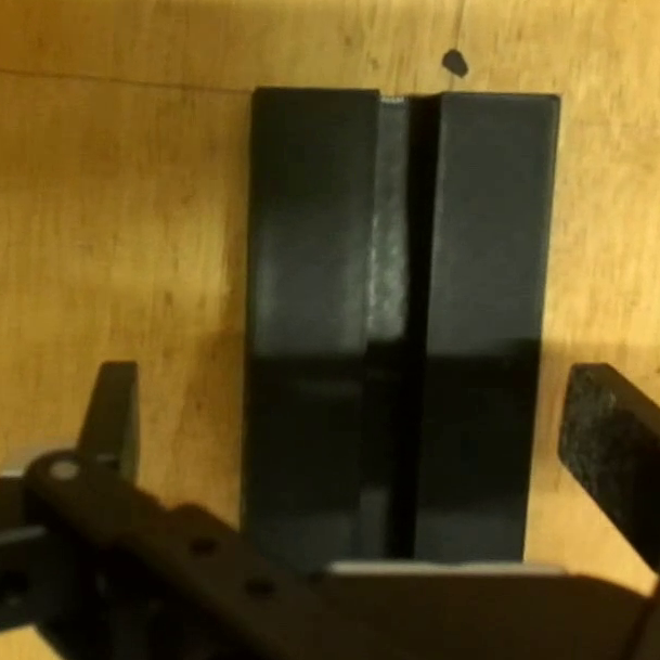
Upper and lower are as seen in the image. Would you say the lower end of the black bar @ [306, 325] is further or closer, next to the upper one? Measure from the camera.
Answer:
Further.
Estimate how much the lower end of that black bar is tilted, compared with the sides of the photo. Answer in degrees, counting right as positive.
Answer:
-1
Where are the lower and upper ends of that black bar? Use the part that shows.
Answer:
[301, 569] and [311, 88]
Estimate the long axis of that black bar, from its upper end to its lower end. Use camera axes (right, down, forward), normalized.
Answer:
(-0.03, 0.98, 0.19)
